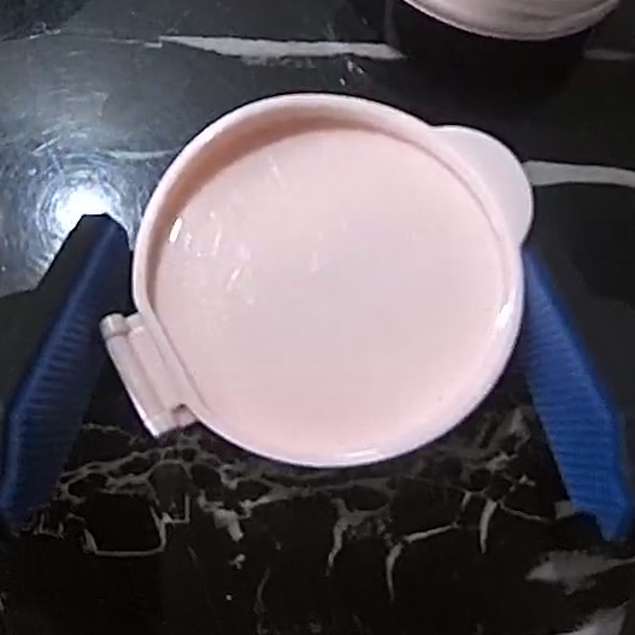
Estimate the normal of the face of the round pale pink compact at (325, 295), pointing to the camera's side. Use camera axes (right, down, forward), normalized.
x=0.00, y=-0.26, z=-0.96
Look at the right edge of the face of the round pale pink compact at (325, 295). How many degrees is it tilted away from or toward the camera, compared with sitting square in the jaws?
Toward the camera by 1 degree
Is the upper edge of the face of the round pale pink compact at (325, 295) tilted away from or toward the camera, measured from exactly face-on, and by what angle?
Away from the camera by 17 degrees
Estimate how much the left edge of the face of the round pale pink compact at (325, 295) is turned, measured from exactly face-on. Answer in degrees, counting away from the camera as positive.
-1
